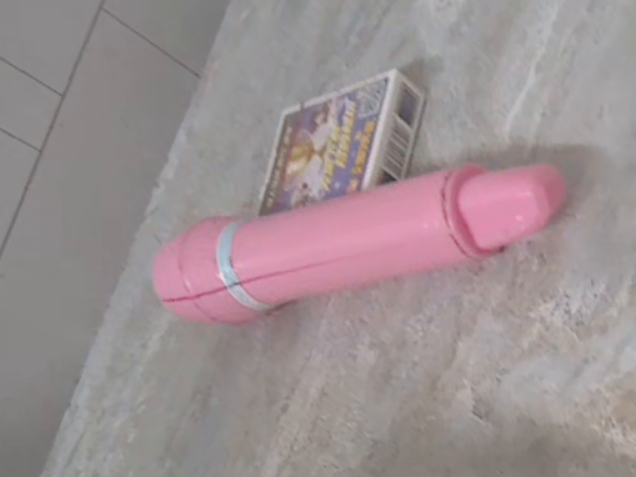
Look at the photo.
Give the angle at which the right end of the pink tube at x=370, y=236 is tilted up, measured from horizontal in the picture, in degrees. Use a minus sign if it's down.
14
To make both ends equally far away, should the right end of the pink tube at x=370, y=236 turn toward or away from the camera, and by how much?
Turn it 49 degrees away from the camera
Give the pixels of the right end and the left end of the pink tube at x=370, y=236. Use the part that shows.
x=565, y=189 and x=155, y=289
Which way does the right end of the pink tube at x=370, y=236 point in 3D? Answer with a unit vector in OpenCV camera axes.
[0.63, -0.18, -0.76]
